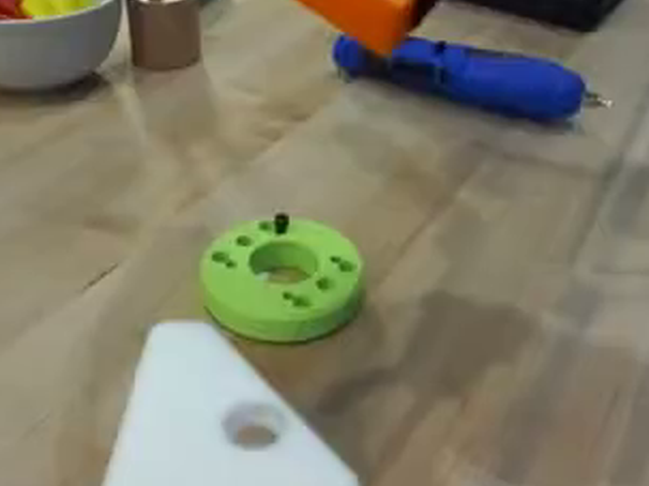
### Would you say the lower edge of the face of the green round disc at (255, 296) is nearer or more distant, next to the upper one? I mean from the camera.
nearer

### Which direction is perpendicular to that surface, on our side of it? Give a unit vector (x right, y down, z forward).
x=0.04, y=-0.79, z=-0.62

